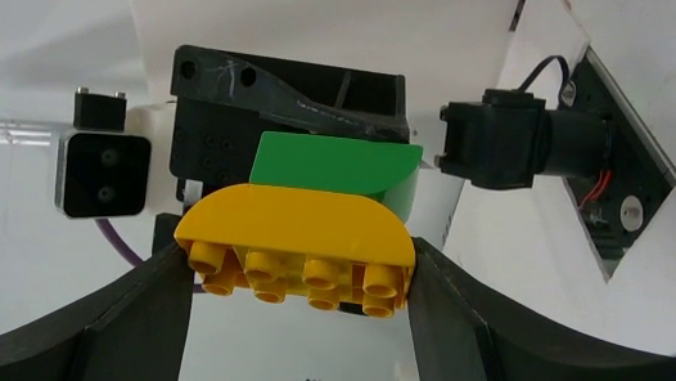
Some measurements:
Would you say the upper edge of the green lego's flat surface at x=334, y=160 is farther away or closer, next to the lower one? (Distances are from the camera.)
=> farther away
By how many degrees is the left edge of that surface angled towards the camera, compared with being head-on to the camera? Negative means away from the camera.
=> 7
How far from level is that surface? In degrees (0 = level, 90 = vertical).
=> 88 degrees
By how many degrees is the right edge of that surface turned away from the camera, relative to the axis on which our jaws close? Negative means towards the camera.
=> 4
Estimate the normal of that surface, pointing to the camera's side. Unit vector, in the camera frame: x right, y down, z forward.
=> [0.09, -0.66, -0.74]
